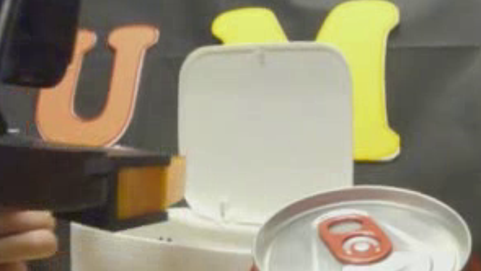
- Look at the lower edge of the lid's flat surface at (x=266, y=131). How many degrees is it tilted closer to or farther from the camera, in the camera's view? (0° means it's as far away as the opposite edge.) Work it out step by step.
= Normal (right, down, forward): [-0.49, 0.01, -0.87]
Result: 0°
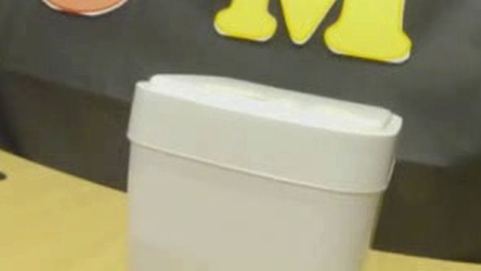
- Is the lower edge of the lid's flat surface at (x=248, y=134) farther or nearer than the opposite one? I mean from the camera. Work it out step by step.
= Normal (right, down, forward): [-0.32, 0.15, -0.93]
Result: Farther
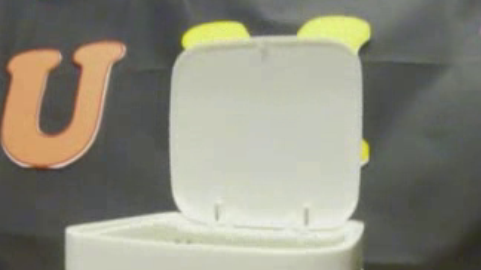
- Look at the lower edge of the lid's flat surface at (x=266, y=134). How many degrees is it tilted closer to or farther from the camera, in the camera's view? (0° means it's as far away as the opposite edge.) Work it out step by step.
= Normal (right, down, forward): [-0.36, -0.06, -0.93]
Result: Closer by 4°
